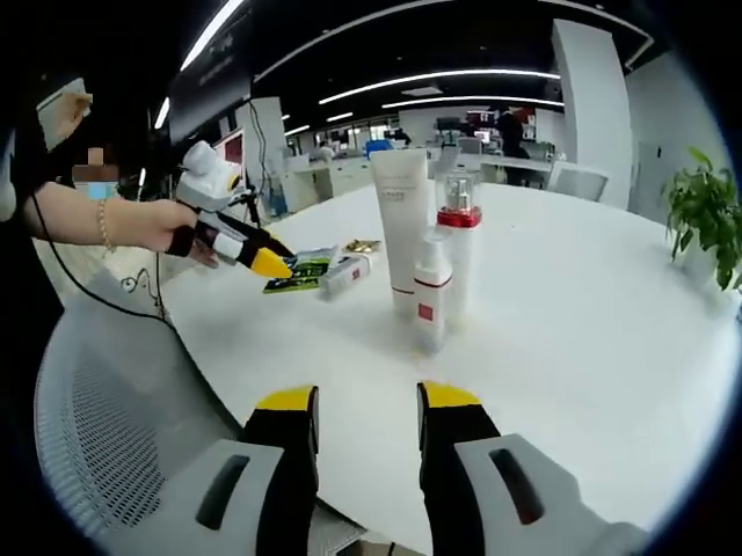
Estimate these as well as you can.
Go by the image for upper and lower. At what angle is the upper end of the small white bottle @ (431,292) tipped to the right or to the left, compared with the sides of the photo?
2 deg right
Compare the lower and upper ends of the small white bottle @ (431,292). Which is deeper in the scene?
lower
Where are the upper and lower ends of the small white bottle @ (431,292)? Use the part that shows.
(433,231) and (427,354)
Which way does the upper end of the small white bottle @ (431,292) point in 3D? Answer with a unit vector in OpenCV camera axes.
(-0.08, -0.89, -0.44)
